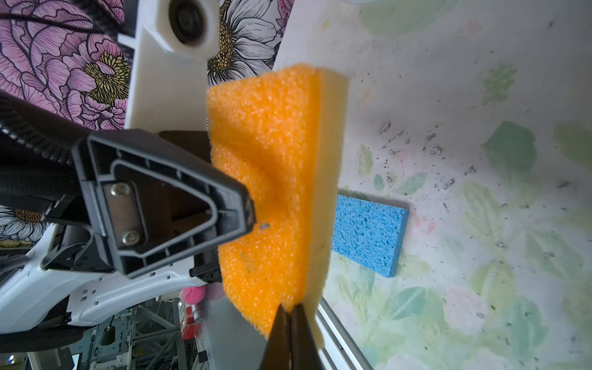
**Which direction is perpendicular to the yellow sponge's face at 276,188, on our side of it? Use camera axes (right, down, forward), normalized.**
(-0.61, 0.11, -0.79)

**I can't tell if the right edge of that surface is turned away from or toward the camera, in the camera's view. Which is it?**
Toward the camera.

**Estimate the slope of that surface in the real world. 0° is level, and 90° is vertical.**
19 degrees.

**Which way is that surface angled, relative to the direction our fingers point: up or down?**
Up.

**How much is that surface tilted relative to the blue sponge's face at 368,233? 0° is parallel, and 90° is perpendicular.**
19 degrees.

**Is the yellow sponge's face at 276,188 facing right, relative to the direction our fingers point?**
Nope.

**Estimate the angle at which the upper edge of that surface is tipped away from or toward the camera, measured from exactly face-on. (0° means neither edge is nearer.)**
Toward the camera by 10 degrees.

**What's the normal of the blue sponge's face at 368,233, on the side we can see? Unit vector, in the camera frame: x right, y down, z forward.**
(-0.76, -0.14, -0.63)

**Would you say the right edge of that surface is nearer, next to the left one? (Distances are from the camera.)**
Yep.

